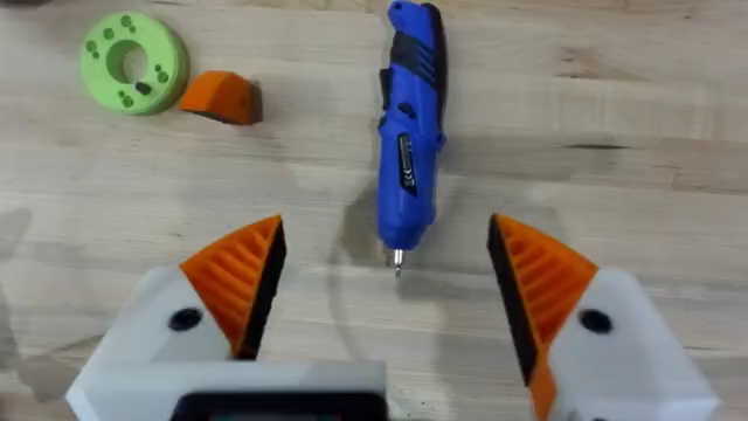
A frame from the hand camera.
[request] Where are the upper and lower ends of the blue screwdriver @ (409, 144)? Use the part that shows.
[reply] (422, 1) and (398, 275)
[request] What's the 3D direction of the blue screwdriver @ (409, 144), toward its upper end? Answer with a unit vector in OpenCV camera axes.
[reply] [0.09, -1.00, -0.04]
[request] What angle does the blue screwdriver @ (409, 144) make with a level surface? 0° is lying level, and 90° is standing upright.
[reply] 3 degrees.
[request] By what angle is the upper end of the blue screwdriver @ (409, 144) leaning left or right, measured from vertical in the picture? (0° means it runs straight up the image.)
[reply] Right by 5 degrees.
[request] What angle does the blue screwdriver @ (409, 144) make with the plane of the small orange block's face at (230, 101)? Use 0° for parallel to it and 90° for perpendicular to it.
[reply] 1 degree.
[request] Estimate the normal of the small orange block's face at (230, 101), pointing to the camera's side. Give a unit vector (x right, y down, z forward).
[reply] [1.00, 0.07, -0.07]
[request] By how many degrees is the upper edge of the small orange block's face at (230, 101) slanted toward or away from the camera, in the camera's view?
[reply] Toward by 3 degrees.
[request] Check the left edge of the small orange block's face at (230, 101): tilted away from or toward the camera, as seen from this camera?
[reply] Toward.
